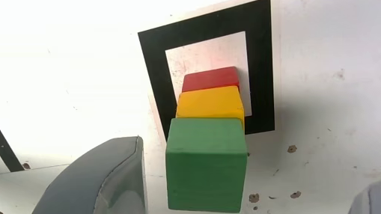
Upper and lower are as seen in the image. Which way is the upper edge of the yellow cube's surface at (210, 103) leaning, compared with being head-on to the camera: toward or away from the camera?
Away from the camera.
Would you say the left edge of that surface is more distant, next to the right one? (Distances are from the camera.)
Yes.
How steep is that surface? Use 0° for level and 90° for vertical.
90 deg.
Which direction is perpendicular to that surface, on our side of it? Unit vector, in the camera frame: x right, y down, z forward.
[-0.12, -0.91, -0.41]
